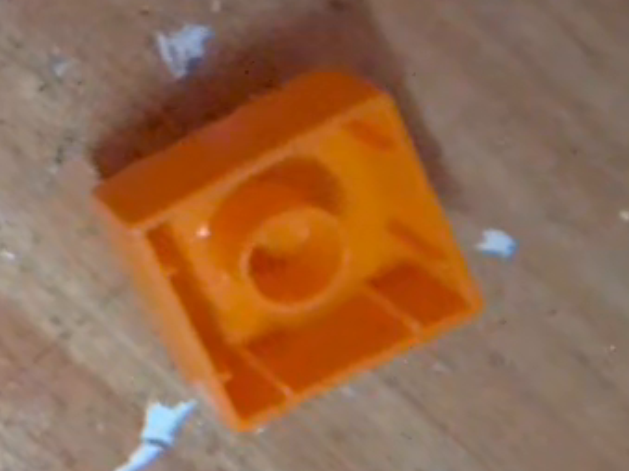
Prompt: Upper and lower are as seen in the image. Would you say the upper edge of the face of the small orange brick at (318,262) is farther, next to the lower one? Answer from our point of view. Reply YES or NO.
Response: NO

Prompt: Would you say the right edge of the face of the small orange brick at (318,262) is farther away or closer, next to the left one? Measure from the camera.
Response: Farther away.

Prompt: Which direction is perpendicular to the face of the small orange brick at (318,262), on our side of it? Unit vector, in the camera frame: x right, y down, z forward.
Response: x=0.52, y=0.42, z=-0.75

